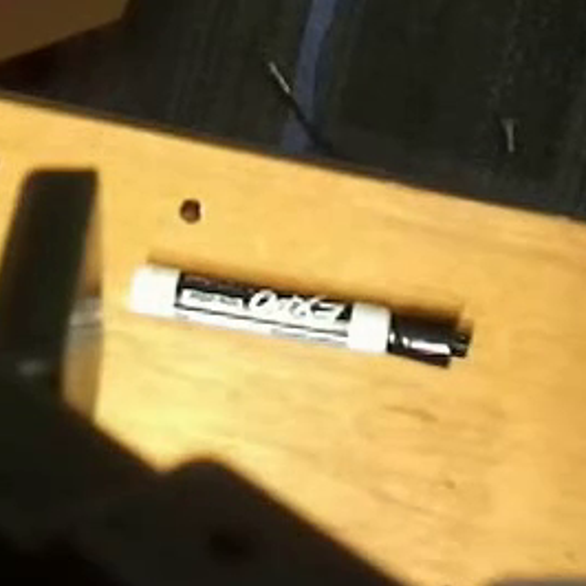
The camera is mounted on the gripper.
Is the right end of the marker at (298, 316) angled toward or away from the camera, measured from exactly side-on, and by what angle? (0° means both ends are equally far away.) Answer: 6° toward
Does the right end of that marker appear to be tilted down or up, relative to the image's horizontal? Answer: down
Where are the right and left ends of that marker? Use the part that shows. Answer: (469, 346) and (130, 286)
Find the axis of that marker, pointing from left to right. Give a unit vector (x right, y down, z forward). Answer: [0.98, 0.17, -0.11]
